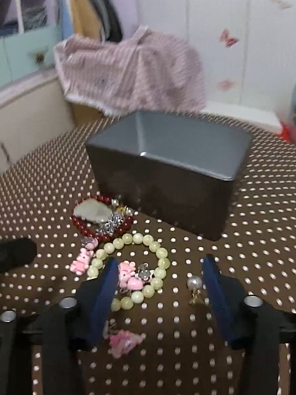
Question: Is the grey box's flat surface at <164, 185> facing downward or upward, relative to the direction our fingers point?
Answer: Downward.

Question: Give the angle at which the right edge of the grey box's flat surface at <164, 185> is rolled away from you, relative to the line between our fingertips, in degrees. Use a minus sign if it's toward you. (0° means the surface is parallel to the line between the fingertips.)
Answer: -32

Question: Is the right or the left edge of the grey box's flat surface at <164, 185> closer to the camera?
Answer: The right edge.

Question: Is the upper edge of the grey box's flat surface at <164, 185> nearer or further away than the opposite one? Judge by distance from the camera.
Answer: Nearer.

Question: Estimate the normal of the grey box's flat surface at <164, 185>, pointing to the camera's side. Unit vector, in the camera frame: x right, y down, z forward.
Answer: x=-0.56, y=0.57, z=-0.60

